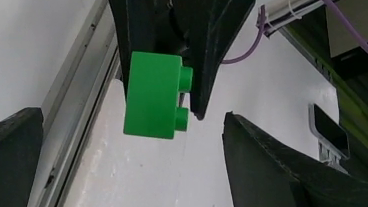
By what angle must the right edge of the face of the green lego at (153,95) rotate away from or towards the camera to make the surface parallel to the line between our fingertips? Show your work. Normal (right, down, forward): (-0.05, -0.04, -1.00)
Line between the fingertips: (1.00, 0.00, 0.09)
Result: Turn it 8° away from the camera.
